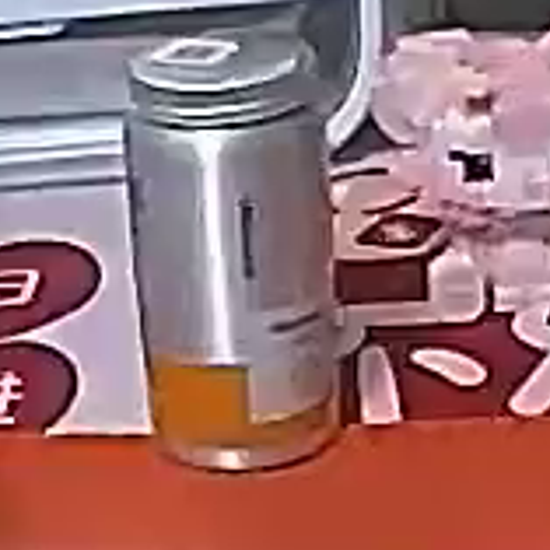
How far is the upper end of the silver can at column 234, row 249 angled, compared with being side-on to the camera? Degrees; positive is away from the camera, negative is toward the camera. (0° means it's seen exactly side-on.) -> -21
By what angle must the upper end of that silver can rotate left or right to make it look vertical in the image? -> Turn it right by 4 degrees
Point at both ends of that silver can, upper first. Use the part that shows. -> column 222, row 31 and column 249, row 468
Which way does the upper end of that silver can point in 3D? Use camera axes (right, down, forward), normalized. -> x=-0.06, y=-0.93, z=-0.36
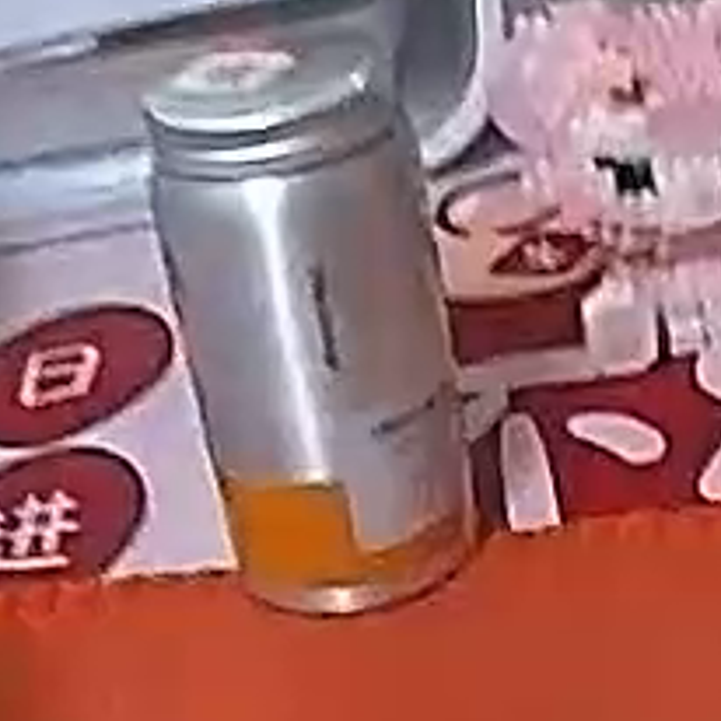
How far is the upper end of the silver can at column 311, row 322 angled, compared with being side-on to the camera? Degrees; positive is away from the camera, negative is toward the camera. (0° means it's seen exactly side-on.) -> -23
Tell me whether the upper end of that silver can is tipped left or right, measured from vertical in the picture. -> Left
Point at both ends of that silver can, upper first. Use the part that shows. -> column 254, row 38 and column 370, row 608
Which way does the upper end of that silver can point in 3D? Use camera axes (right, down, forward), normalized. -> x=-0.18, y=-0.89, z=-0.41
